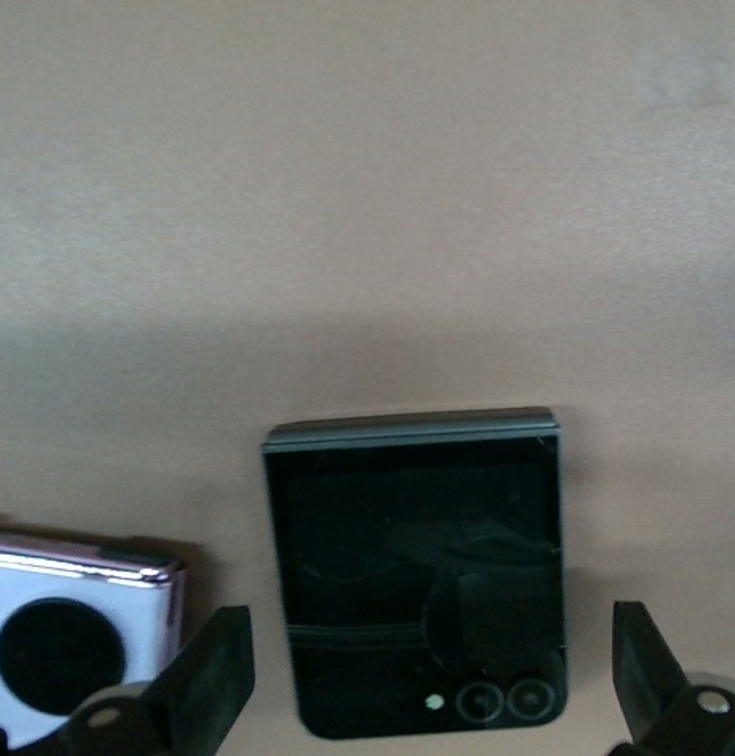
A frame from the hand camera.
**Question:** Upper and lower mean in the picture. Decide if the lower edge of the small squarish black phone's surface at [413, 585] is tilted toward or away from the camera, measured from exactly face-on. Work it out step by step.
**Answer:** Normal (right, down, forward): x=-0.15, y=0.16, z=-0.97
Result: Away from the camera

